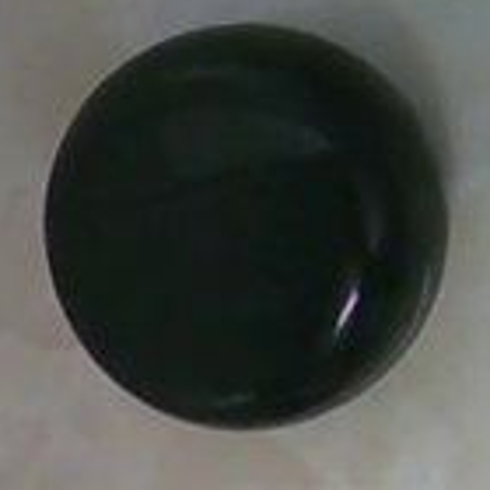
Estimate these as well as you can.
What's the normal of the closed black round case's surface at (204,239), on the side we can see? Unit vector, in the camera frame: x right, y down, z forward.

x=-0.48, y=0.17, z=-0.86

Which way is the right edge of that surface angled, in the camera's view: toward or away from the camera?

toward

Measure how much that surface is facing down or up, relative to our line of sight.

down by 11°

